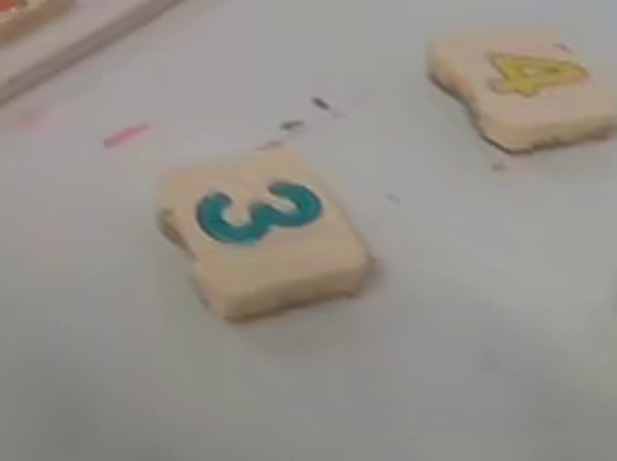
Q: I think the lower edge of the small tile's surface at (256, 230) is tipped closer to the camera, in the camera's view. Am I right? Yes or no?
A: yes
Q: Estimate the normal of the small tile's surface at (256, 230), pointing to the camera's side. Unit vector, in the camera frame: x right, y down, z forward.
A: x=0.03, y=-0.79, z=-0.61
